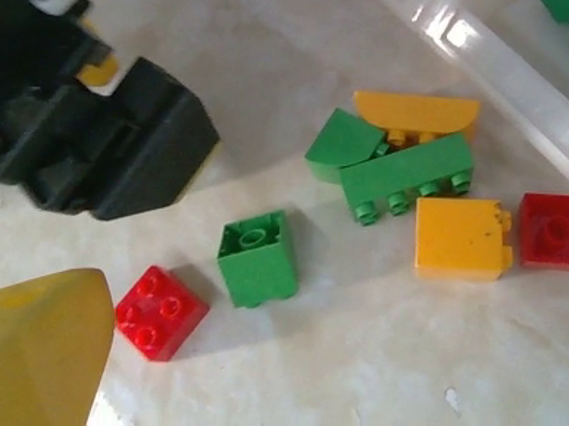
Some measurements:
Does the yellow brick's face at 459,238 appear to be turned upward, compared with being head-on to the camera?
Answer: yep
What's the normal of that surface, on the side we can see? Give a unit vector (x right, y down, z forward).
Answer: x=-0.22, y=-0.24, z=-0.94
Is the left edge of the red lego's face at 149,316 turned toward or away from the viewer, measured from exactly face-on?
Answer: away
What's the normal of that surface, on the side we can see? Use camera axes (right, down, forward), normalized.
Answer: x=-0.17, y=-0.18, z=-0.97
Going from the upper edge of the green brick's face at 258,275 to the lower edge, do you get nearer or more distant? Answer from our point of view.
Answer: more distant
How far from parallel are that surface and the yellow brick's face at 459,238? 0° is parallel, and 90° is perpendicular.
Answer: 44°
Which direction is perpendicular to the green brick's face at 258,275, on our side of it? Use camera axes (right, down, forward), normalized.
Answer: x=0.00, y=0.48, z=-0.88
